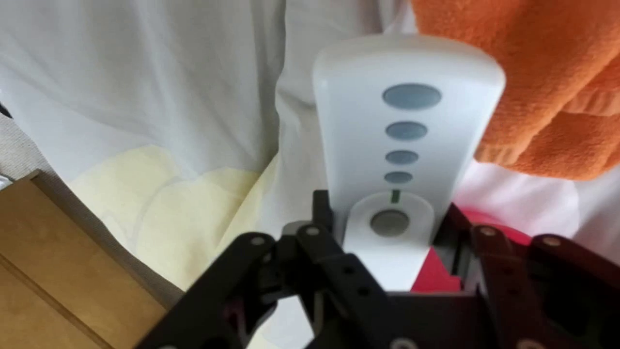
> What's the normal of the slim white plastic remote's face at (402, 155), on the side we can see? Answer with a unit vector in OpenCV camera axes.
x=-0.09, y=0.66, z=-0.75
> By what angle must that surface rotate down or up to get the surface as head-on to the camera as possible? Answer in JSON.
{"turn": "up", "degrees": 38}
